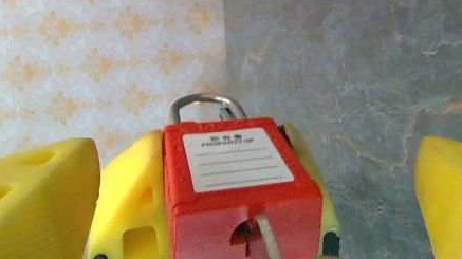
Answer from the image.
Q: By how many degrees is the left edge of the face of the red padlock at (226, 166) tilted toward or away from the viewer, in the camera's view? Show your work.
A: Normal (right, down, forward): [0.04, -0.87, -0.49]
Result: 4° toward.
